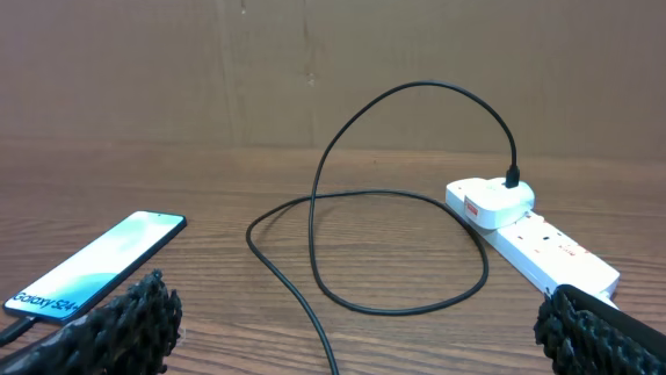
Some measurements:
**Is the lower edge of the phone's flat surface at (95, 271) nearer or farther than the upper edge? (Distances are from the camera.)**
nearer

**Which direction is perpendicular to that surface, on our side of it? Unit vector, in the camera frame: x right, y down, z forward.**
[-0.07, -0.87, -0.49]

